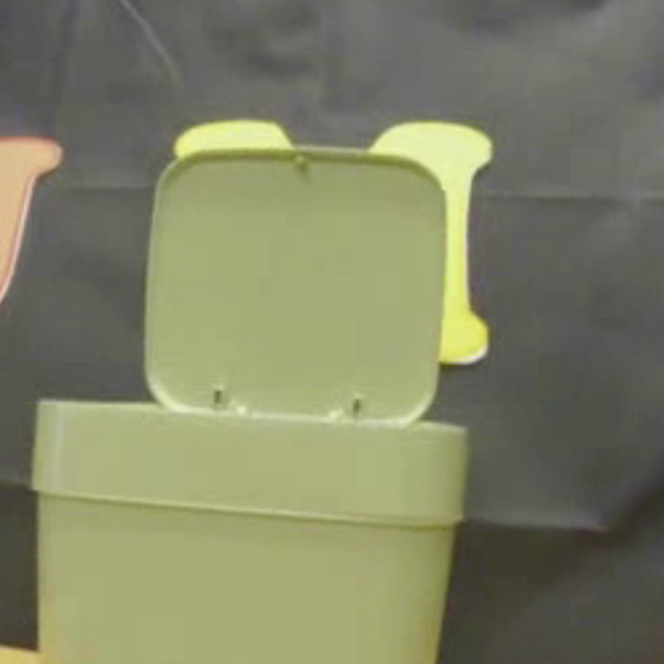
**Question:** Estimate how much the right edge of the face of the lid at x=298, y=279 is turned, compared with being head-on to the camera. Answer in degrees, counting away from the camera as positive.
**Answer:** -6

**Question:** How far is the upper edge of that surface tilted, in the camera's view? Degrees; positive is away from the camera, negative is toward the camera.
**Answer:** 7

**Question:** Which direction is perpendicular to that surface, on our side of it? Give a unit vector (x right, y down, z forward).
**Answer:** (-0.07, -0.05, -1.00)

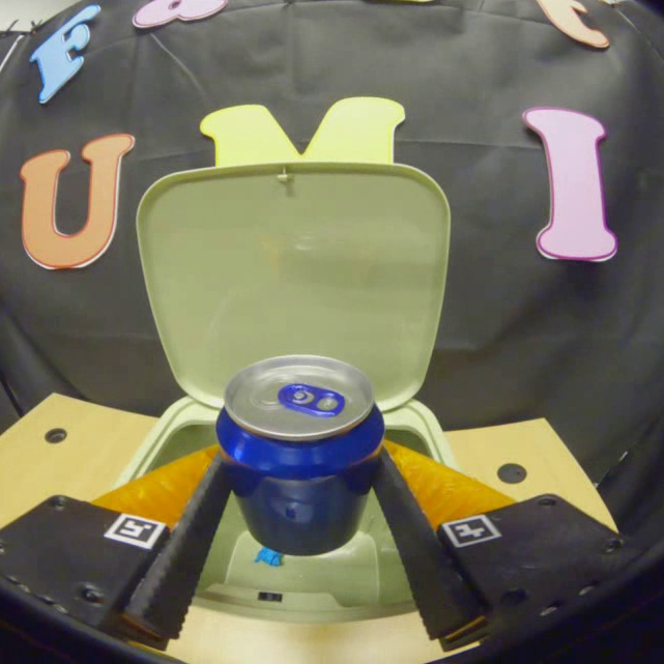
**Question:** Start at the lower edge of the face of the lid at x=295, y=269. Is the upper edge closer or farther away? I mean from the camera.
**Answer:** Closer.

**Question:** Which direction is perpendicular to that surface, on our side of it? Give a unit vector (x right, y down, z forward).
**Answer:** (0.02, 0.50, -0.87)

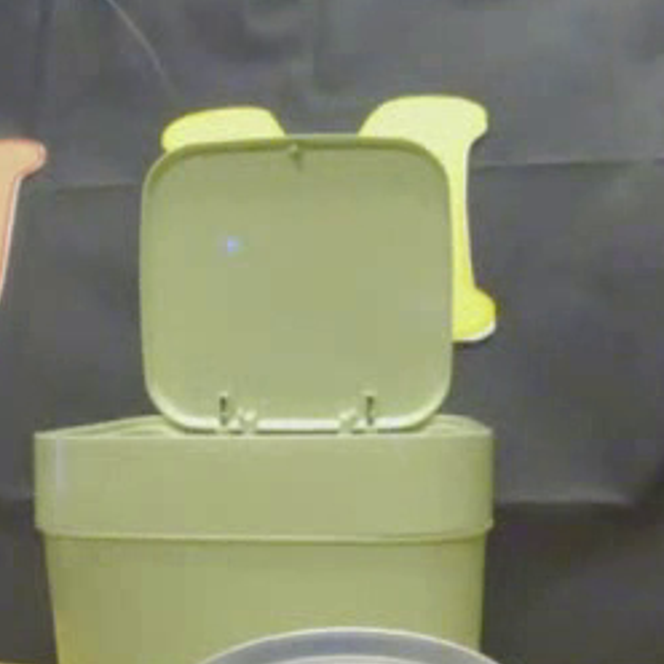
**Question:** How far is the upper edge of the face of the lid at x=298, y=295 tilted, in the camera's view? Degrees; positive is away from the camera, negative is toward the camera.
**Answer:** 3

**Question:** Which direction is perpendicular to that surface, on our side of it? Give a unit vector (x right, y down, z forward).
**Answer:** (-0.07, 0.00, -1.00)

